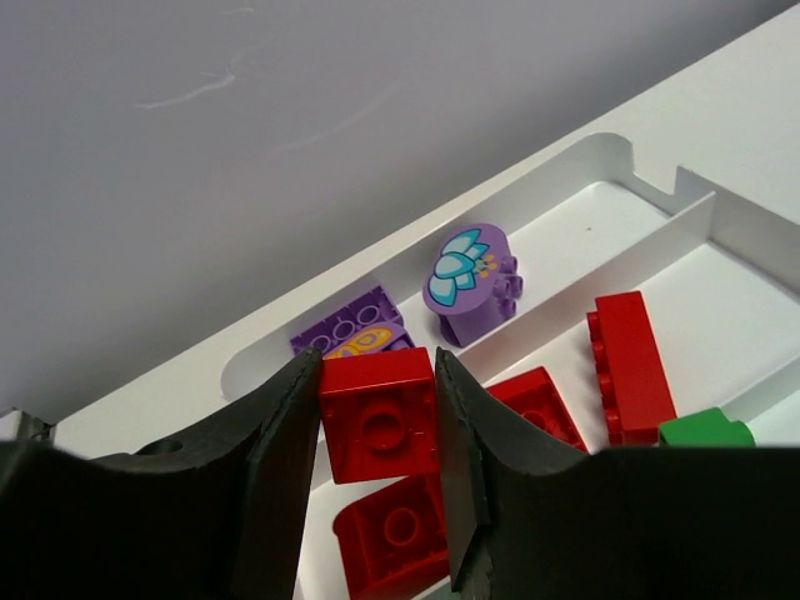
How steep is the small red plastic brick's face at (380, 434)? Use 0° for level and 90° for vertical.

62 degrees

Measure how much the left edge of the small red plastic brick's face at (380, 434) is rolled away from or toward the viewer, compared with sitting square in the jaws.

Toward by 3 degrees

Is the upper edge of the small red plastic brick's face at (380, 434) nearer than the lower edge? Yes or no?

Yes

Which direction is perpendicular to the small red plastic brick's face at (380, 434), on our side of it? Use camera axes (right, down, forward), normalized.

x=0.04, y=0.27, z=-0.96

